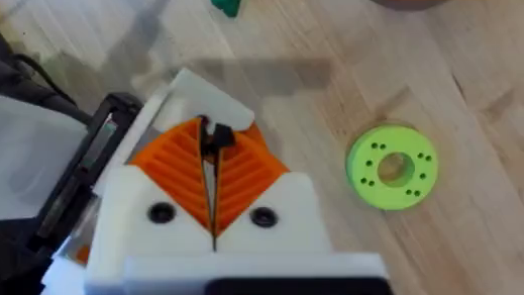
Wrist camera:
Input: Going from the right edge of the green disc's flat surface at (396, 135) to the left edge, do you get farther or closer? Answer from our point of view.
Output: Closer
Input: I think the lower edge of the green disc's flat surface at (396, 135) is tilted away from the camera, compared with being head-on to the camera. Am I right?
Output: Yep
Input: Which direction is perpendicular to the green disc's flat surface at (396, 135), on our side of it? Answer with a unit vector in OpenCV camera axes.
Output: [0.11, 0.21, -0.97]
